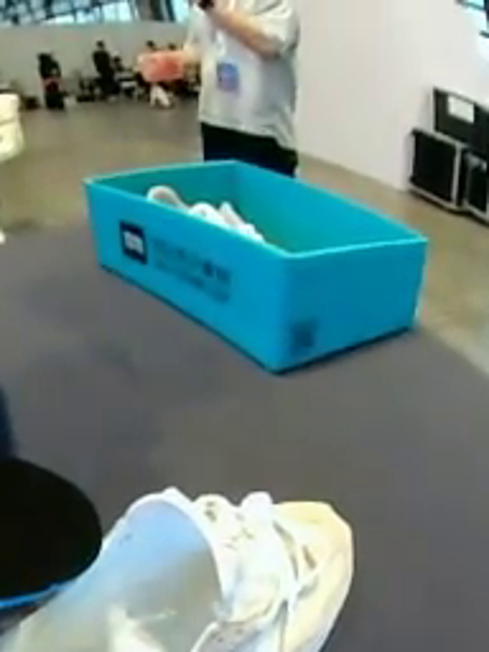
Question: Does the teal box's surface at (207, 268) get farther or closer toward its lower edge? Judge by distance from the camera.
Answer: Farther.

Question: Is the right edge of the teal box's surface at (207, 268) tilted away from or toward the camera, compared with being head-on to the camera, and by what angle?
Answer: Toward the camera by 50°.

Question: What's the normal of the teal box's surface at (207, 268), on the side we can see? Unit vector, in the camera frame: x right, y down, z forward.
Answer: [-0.72, 0.25, -0.64]

